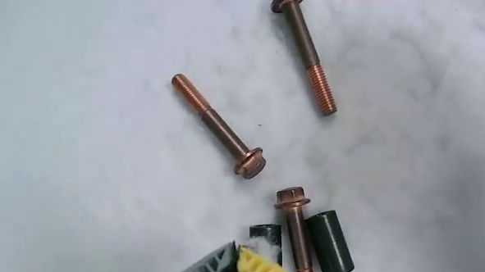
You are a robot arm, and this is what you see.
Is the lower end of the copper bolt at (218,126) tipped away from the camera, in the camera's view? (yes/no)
No
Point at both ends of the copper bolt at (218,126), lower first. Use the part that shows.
(258,173) and (175,75)
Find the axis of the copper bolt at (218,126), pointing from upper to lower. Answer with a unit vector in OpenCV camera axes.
x=0.61, y=0.71, z=-0.35
